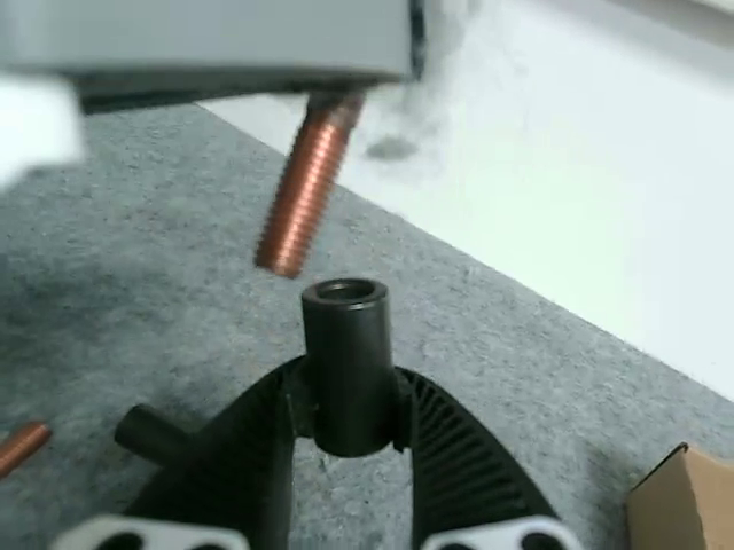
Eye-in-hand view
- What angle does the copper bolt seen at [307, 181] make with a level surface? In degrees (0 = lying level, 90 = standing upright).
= 55°
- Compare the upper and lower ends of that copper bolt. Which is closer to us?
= Lower
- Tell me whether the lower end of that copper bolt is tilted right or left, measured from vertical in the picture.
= Left
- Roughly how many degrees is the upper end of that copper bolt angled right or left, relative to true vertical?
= Right by 5°
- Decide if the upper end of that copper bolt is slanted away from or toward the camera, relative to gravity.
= Away
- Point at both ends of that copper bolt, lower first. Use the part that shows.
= [272, 272] and [343, 85]
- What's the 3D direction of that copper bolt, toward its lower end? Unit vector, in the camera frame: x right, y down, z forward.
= x=-0.34, y=0.94, z=-0.08
